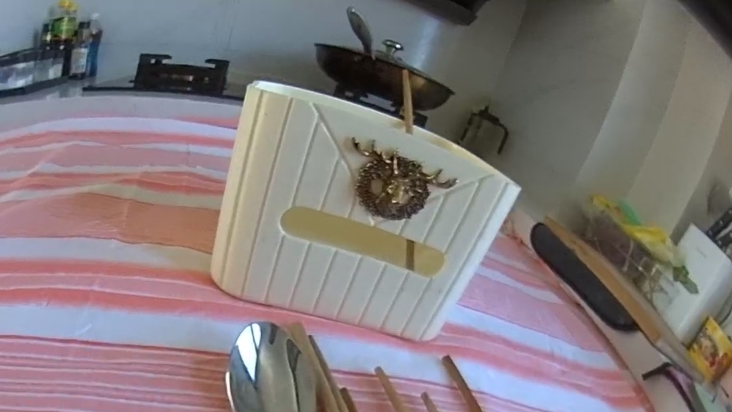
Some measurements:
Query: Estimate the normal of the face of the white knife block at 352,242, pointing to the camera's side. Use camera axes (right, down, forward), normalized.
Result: (0.15, 0.34, -0.93)
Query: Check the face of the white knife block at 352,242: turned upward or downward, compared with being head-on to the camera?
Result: down
